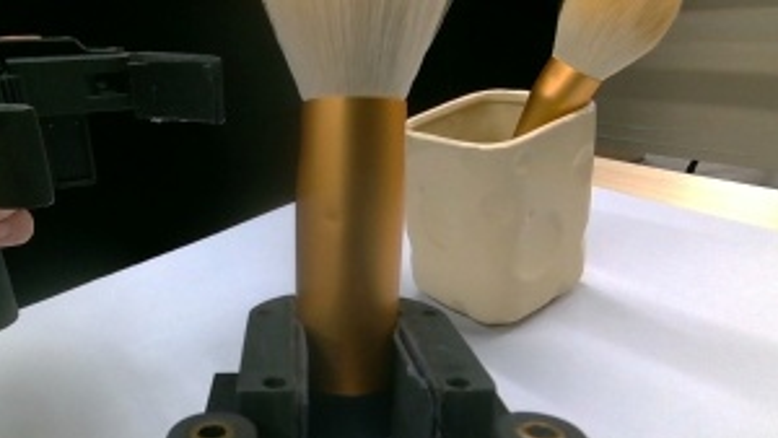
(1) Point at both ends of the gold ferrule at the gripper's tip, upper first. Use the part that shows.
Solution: (350,97) and (343,394)
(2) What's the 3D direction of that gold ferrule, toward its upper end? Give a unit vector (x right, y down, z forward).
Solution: x=0.03, y=-0.99, z=-0.12
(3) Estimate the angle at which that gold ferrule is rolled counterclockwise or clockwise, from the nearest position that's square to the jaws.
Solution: 0°
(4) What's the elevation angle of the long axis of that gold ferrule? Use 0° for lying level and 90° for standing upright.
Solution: 70°
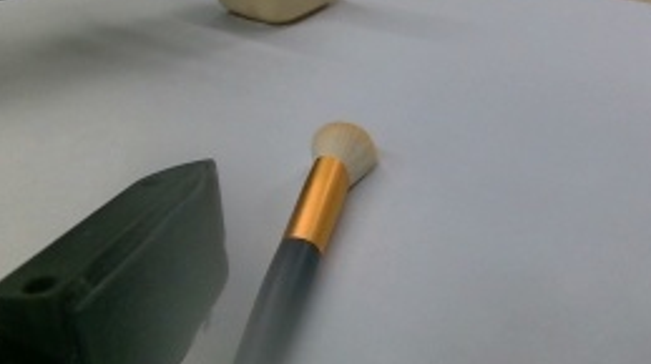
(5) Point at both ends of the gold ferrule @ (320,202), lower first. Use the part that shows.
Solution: (303,246) and (337,160)
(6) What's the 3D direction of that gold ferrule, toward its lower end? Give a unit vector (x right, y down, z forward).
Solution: x=-0.27, y=0.70, z=-0.66
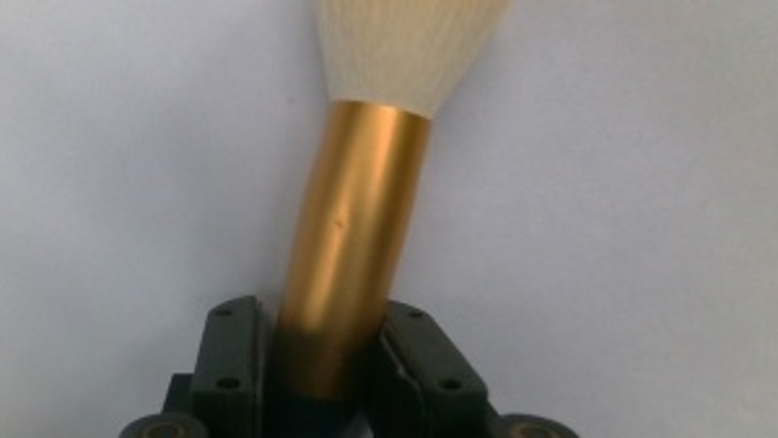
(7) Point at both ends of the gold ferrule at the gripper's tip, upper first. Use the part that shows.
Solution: (380,105) and (313,398)
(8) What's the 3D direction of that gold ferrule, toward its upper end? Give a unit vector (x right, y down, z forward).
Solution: x=0.22, y=-0.97, z=-0.07
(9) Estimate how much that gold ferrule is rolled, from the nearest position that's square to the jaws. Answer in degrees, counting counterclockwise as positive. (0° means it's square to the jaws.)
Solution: -10
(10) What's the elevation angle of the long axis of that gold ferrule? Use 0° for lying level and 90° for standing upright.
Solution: 4°
